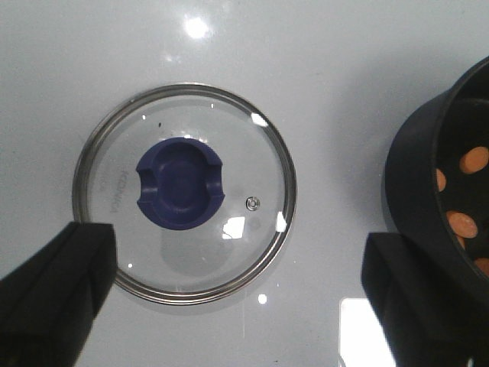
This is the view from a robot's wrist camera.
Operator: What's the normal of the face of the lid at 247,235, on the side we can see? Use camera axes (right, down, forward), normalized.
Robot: [0.05, -0.09, -0.99]
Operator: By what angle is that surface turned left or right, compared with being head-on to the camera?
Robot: 3 deg right
